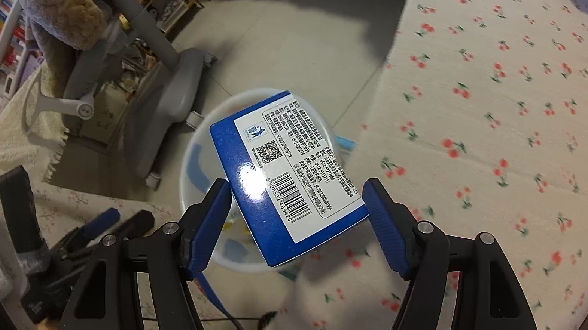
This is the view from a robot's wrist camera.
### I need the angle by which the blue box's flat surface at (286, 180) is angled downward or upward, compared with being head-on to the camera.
up by 15°

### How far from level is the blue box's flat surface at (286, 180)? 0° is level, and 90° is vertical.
25°

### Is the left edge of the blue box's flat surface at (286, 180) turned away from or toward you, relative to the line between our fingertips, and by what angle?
away by 3°

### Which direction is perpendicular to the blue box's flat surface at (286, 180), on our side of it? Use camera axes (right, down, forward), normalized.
[-0.06, -0.32, -0.95]

